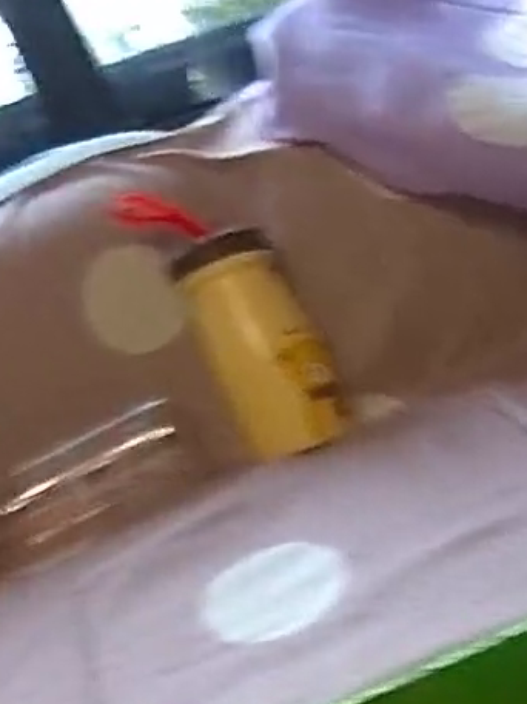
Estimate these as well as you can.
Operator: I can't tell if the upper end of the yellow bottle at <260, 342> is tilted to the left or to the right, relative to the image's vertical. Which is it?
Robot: to the left
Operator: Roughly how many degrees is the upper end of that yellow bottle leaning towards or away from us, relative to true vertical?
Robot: 32 degrees away from us
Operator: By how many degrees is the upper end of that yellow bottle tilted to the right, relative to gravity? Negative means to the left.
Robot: -6
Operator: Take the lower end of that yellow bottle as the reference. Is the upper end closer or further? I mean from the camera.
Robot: further
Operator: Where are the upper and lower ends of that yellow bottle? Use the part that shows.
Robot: <207, 236> and <310, 450>
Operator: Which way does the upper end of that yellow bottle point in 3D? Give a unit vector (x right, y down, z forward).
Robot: [-0.39, -0.89, 0.23]
